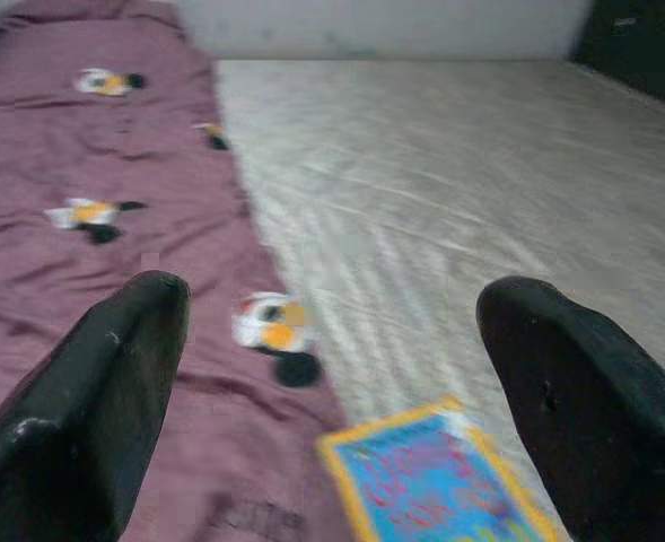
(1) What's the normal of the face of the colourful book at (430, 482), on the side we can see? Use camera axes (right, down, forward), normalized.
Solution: (0.19, -0.77, -0.61)
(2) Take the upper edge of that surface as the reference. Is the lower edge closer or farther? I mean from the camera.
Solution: closer
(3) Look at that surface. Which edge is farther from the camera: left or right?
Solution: right
